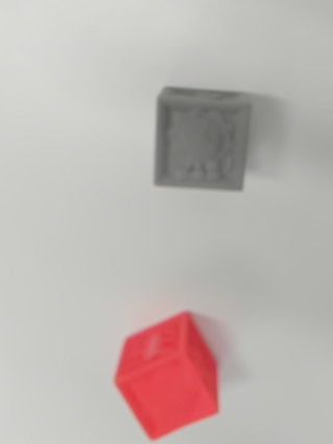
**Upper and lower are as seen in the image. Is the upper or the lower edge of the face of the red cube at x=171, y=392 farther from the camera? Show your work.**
Normal (right, down, forward): (-0.07, 0.31, -0.95)
Result: lower

